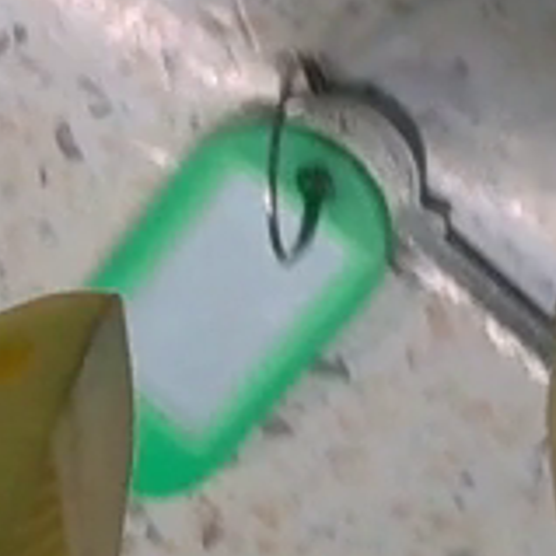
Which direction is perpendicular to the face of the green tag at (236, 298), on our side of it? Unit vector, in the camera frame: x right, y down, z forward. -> x=-0.26, y=0.49, z=-0.83
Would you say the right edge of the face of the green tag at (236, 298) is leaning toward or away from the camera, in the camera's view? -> Toward the camera
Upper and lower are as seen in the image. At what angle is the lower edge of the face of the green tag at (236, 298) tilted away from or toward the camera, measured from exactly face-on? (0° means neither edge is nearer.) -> 31 degrees away from the camera
